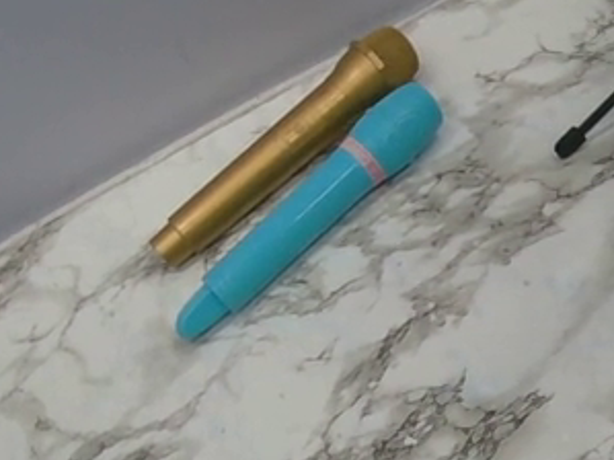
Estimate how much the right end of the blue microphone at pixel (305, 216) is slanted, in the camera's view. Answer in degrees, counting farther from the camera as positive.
6
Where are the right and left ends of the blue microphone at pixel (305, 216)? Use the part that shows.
(433, 97) and (178, 334)
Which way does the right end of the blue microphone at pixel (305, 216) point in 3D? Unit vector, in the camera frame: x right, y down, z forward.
[0.73, -0.68, 0.09]
